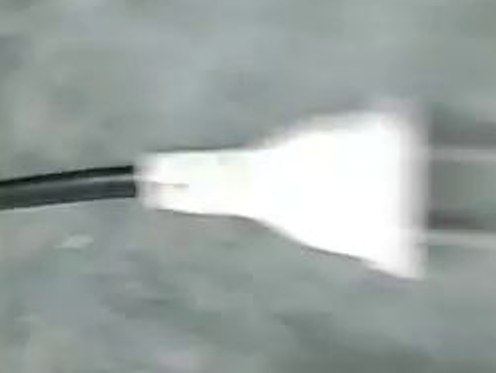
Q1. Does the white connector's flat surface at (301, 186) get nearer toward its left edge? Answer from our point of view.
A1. no

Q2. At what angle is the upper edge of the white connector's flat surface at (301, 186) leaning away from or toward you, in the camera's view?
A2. toward by 25 deg

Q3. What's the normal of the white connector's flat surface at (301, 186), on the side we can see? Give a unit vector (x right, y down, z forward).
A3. x=-0.22, y=0.42, z=-0.88

